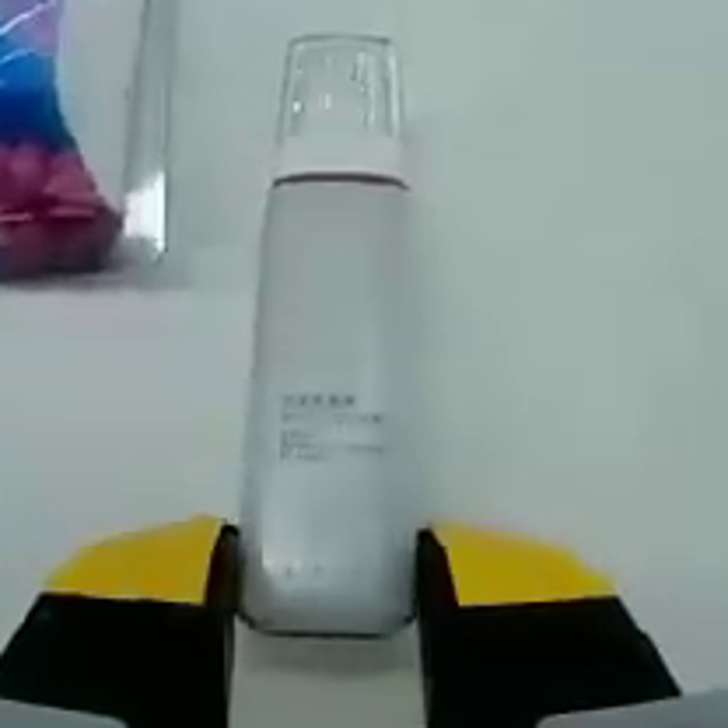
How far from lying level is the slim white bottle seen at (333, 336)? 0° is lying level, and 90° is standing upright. 6°
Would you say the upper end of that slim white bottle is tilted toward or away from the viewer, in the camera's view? Away
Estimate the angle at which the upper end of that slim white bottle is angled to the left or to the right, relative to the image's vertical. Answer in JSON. {"direction": "right", "degrees": 3}
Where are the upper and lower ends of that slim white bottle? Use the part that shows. (345, 36) and (318, 634)
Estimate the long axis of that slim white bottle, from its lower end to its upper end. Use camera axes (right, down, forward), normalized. x=0.02, y=-0.92, z=0.39
